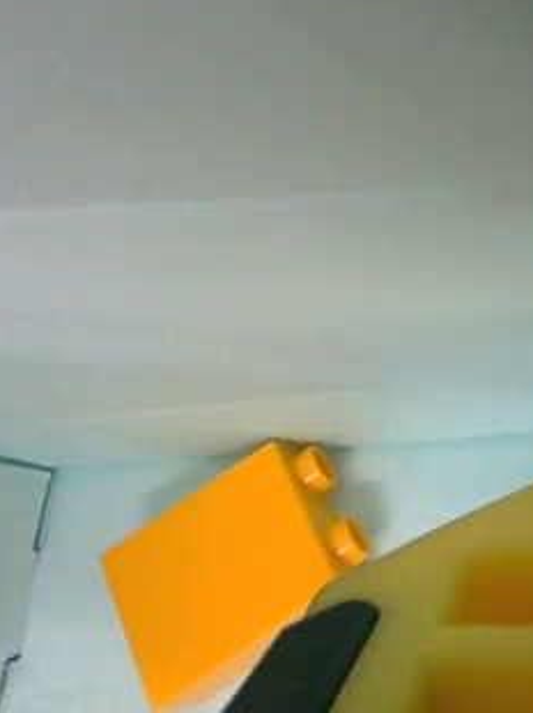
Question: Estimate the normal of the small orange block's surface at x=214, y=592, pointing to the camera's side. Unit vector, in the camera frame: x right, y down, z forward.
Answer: [-0.37, -0.17, -0.91]

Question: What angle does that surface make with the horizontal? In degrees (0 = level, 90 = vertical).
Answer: 7 degrees

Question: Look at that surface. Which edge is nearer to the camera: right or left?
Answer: right

